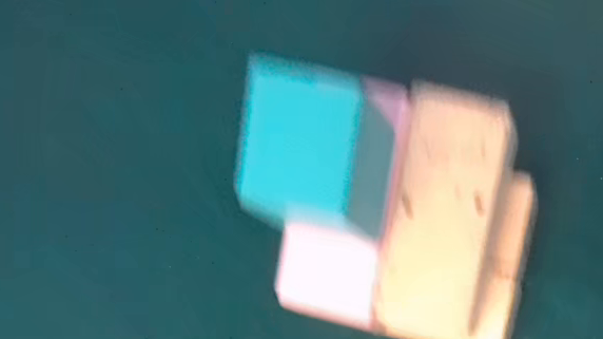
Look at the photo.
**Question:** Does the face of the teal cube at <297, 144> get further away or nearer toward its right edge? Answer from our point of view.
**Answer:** nearer

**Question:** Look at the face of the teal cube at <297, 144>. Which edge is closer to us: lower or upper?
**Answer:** lower

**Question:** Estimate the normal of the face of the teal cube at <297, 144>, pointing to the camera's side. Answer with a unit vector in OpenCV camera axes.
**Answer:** [-0.36, -0.30, -0.88]

